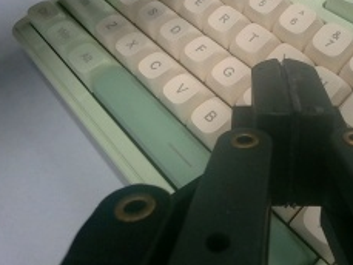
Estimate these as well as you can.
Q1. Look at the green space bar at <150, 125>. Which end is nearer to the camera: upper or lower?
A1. lower

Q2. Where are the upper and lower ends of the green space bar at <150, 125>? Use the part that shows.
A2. <100, 71> and <197, 176>

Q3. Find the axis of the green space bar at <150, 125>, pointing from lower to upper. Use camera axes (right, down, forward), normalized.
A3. x=-0.58, y=-0.61, z=0.54

